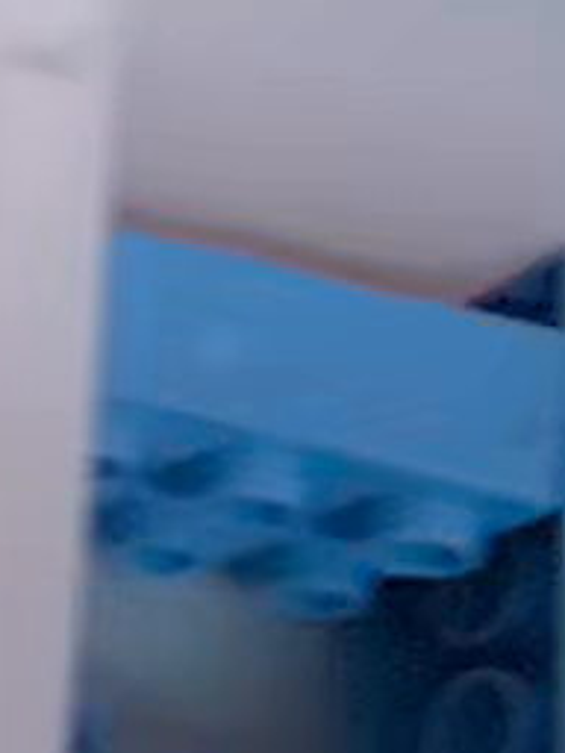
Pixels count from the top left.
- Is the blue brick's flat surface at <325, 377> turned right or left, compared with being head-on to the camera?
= right
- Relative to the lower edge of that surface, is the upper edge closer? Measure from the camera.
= nope
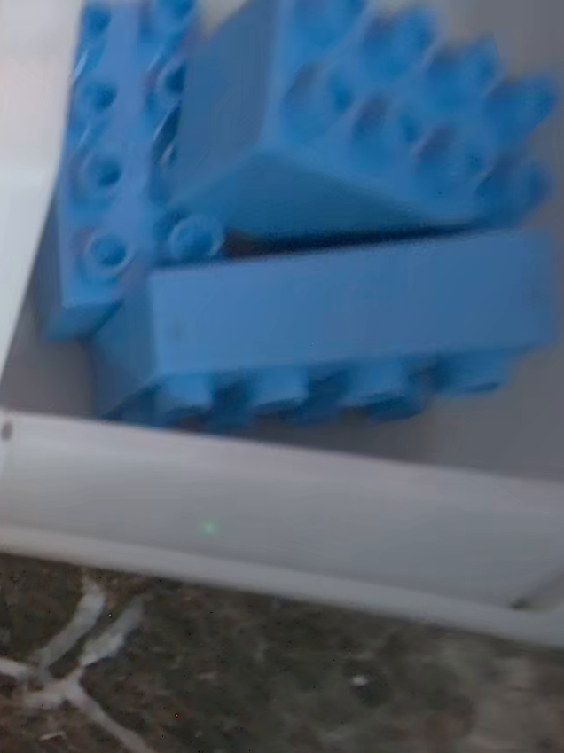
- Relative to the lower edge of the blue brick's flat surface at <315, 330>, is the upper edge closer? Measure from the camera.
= nope
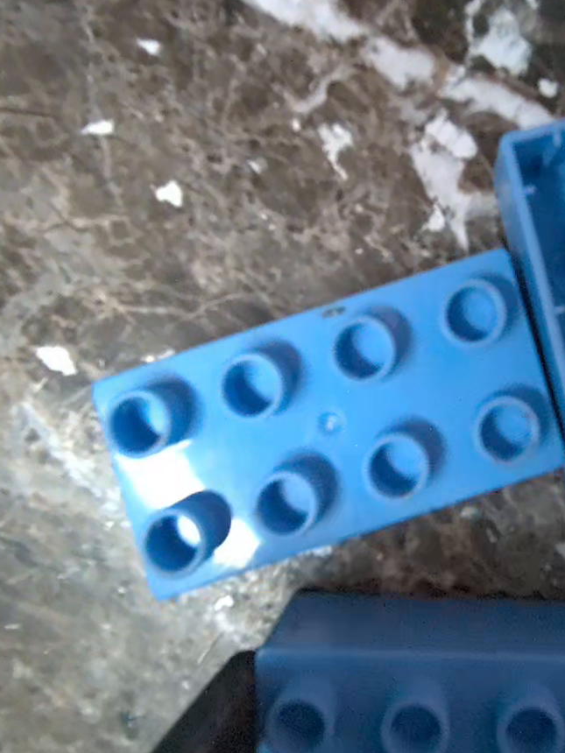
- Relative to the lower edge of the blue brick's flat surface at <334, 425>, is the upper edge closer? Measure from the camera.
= yep
